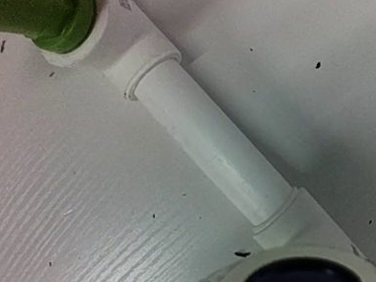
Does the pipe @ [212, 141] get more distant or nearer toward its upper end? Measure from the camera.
more distant

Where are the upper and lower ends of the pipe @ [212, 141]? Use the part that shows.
[150, 70] and [276, 212]

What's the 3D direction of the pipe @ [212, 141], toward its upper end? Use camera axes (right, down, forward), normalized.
(-0.65, -0.73, 0.21)

